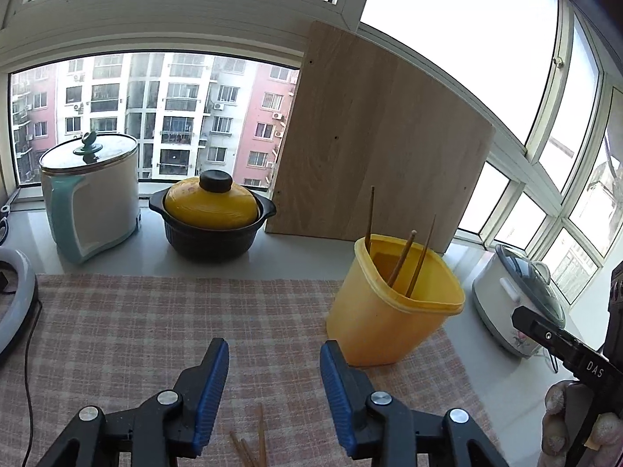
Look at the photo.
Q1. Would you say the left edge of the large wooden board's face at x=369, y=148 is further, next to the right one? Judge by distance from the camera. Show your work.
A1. Normal (right, down, forward): (0.34, 0.48, -0.81)
Result: No

